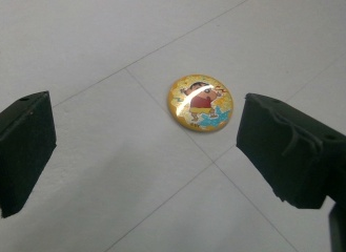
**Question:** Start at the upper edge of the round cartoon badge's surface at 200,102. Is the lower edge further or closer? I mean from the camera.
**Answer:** Closer

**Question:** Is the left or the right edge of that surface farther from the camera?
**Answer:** The right edge

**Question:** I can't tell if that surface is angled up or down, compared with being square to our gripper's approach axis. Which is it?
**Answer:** Up

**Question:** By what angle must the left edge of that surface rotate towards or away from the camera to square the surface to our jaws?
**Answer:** 0°

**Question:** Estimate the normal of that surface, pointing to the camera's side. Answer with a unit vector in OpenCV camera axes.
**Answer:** x=0.15, y=-0.41, z=-0.90

